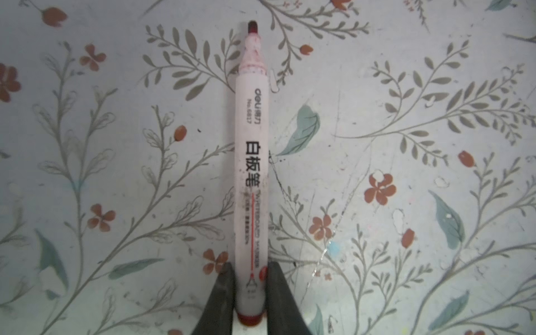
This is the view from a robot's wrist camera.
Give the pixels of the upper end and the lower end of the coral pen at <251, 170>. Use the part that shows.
<251, 21> and <249, 325>
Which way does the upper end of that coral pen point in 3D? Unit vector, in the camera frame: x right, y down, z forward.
x=0.01, y=-1.00, z=0.00
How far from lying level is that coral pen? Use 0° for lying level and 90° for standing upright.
2°.
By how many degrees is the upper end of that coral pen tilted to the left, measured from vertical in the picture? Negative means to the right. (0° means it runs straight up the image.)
0
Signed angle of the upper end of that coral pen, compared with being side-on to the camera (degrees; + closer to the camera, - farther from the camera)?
2
